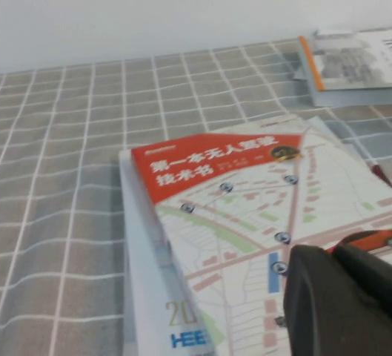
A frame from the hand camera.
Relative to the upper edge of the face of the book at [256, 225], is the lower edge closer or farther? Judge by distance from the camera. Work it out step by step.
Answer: Normal (right, down, forward): (-0.08, -0.81, -0.58)
Result: Closer
